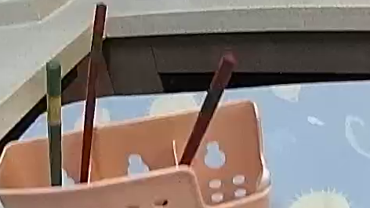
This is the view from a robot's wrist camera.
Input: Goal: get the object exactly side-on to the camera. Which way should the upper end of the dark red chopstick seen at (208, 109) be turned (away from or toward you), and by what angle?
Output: turn it 33 degrees away from me
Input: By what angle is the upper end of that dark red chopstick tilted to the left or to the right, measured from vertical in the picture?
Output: 23 degrees to the right
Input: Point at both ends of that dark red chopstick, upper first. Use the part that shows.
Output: (232, 52) and (184, 166)
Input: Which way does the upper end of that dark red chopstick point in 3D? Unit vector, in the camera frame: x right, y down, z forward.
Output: (0.30, -0.78, -0.54)
